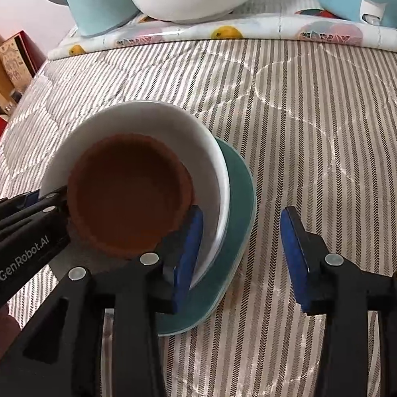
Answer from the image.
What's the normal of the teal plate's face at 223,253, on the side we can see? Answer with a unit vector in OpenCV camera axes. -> x=-0.30, y=-0.30, z=-0.91
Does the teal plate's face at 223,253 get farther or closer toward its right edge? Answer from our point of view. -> closer
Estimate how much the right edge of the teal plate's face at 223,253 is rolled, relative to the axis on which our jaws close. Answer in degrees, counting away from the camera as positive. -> -8
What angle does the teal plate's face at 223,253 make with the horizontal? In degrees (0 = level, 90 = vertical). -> 3 degrees
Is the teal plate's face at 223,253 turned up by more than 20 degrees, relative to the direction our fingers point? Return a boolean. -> true
